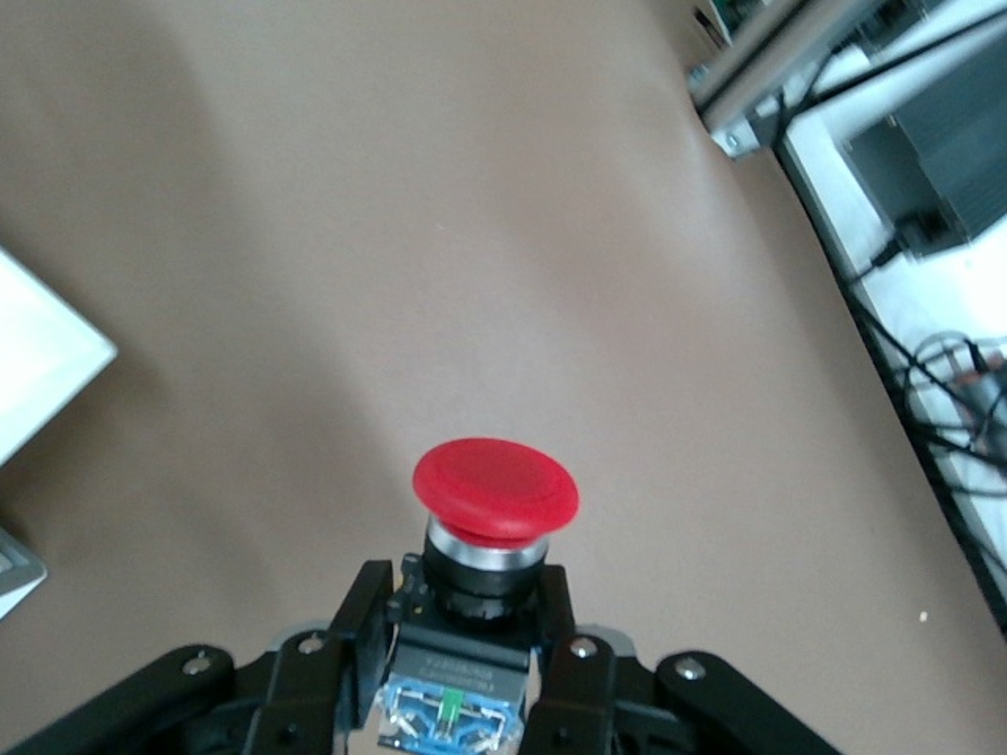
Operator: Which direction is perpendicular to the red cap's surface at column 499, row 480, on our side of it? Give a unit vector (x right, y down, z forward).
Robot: [0.12, -0.90, -0.42]
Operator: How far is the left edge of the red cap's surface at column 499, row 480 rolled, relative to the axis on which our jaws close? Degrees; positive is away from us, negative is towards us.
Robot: -8
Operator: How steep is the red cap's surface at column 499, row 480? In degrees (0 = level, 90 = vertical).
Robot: 60 degrees.
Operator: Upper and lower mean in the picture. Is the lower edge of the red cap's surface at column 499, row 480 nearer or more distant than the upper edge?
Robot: Nearer.
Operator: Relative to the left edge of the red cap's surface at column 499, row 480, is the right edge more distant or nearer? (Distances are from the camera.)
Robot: More distant.
